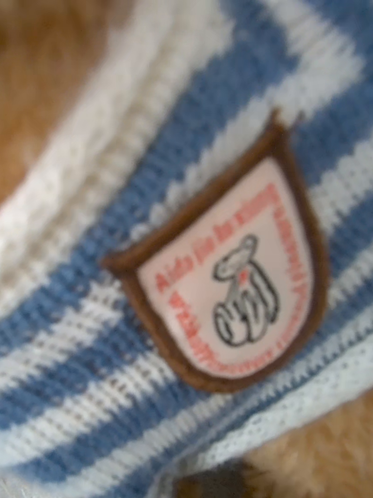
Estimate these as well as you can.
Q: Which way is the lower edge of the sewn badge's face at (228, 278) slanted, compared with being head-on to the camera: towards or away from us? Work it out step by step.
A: Normal (right, down, forward): (0.33, 0.21, -0.92)
Result: away
